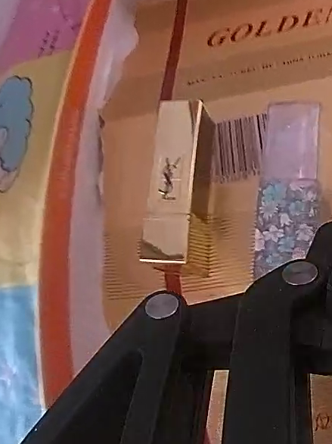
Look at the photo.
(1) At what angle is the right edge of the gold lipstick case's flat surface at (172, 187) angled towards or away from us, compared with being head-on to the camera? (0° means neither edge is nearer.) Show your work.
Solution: Normal (right, down, forward): x=-0.41, y=-0.31, z=-0.86
Result: 25° towards
